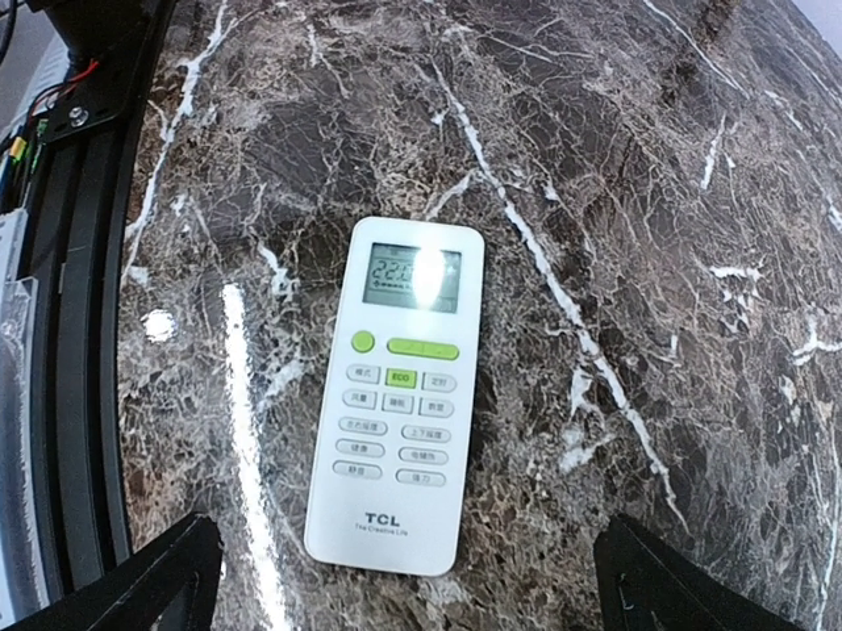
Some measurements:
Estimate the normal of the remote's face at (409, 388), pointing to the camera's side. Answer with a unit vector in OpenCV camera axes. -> x=0.04, y=-0.31, z=-0.95
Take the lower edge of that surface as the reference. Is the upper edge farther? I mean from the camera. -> yes
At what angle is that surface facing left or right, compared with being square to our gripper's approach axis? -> 2° right
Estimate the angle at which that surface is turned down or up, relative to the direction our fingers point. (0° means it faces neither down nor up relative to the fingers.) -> 43° up
